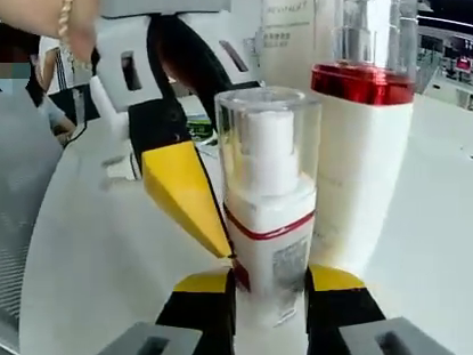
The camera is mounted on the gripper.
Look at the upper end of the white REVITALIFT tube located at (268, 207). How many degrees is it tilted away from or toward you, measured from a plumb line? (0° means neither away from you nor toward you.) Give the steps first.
Ends: upper (260, 88); lower (277, 324)
Axis, lower to upper (right, down, forward): x=-0.11, y=-0.91, z=-0.39
Up: x=-0.08, y=-0.86, z=-0.51
Result: Away from me by 7°.
